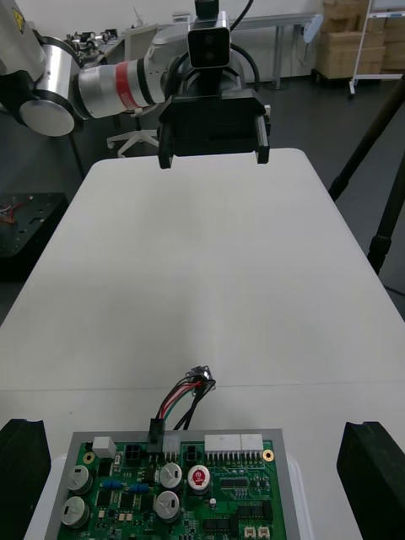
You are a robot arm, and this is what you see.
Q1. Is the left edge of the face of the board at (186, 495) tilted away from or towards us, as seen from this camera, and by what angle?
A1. away by 5°

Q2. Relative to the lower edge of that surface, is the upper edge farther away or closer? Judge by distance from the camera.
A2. farther away

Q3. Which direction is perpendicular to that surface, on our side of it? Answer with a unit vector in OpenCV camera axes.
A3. x=-0.05, y=-0.71, z=-0.70

